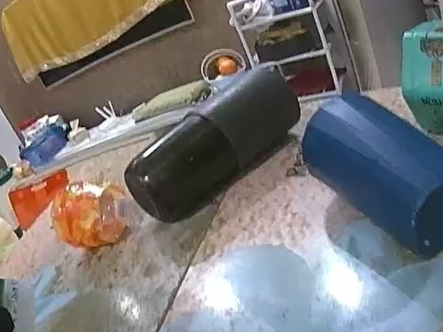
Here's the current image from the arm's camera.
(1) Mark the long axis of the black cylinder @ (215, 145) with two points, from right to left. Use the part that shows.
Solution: (292, 87) and (141, 206)
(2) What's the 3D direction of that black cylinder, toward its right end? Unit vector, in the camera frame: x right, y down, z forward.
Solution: (0.71, -0.60, 0.36)
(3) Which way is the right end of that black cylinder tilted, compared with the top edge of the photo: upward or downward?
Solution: up
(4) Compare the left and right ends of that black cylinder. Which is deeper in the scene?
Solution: right
